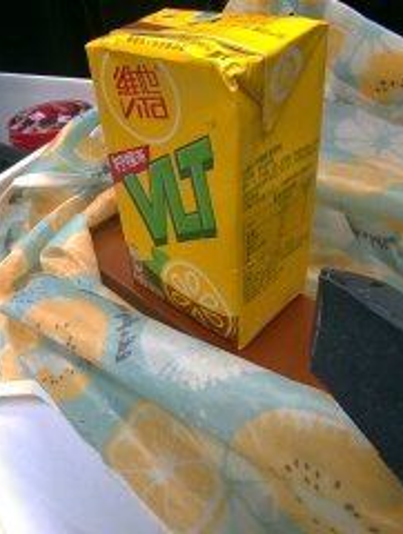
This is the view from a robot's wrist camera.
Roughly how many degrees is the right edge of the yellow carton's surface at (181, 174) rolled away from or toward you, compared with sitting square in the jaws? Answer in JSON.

{"direction": "toward", "degrees": 50}

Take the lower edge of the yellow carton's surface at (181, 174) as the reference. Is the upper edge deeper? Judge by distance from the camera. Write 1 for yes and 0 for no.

0

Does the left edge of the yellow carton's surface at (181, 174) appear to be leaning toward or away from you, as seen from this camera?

away

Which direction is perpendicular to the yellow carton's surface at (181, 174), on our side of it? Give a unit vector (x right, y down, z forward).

x=-0.68, y=0.48, z=-0.56

